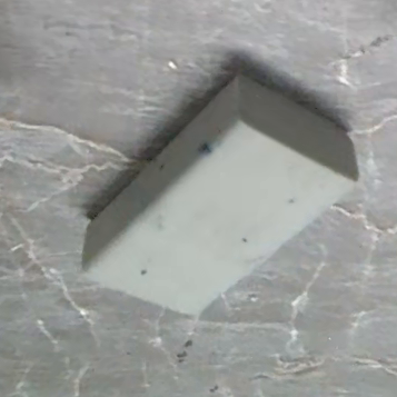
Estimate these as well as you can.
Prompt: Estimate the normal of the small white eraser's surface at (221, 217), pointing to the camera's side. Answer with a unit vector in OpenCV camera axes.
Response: (-0.03, 0.81, -0.58)

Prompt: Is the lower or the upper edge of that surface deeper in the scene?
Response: lower

